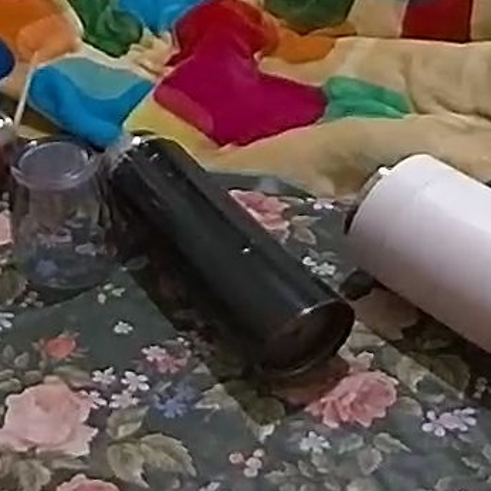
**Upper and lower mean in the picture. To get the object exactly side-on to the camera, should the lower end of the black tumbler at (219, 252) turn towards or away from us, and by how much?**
turn it away from us by 38 degrees

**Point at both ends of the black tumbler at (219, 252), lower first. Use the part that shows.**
(322, 362) and (121, 138)

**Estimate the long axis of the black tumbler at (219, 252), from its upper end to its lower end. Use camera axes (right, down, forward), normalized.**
x=0.54, y=0.61, z=-0.58

